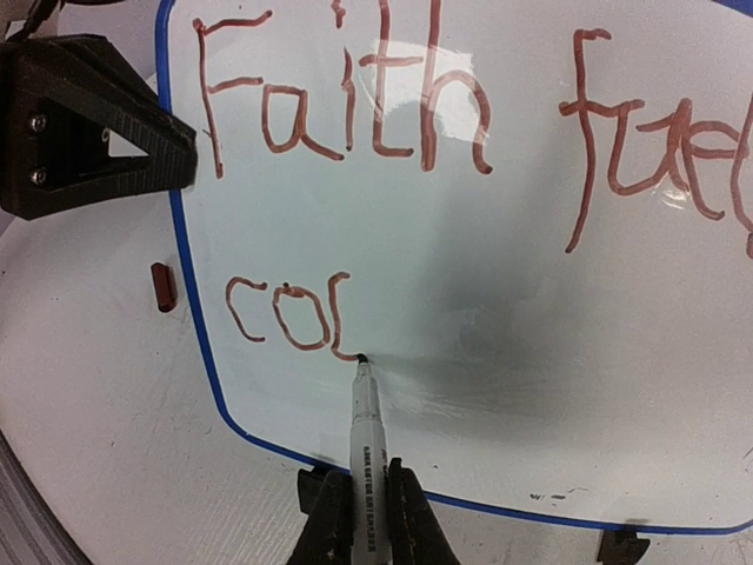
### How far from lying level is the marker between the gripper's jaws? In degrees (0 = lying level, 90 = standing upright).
35°

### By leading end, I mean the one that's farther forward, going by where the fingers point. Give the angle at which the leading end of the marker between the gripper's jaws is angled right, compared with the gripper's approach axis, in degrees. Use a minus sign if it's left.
-1

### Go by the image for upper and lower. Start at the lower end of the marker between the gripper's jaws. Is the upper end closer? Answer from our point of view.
no

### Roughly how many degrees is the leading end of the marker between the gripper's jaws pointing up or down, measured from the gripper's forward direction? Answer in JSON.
{"direction": "down", "degrees": 2}

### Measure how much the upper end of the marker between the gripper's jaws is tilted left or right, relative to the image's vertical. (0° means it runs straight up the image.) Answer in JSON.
{"direction": "left", "degrees": 2}

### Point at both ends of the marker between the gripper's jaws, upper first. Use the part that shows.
(364,354) and (371,564)

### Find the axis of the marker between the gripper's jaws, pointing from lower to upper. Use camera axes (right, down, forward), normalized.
[-0.04, -0.41, 0.91]

